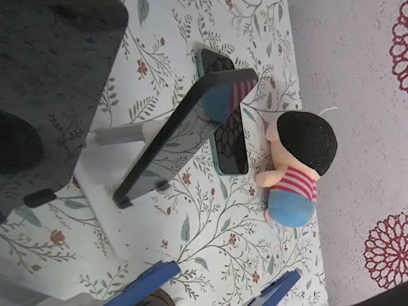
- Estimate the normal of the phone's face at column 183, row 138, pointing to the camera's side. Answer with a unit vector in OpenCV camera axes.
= (0.57, 0.80, -0.19)
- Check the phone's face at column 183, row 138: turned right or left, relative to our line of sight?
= right
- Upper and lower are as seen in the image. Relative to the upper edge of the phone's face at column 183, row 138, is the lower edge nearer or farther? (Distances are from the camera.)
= farther
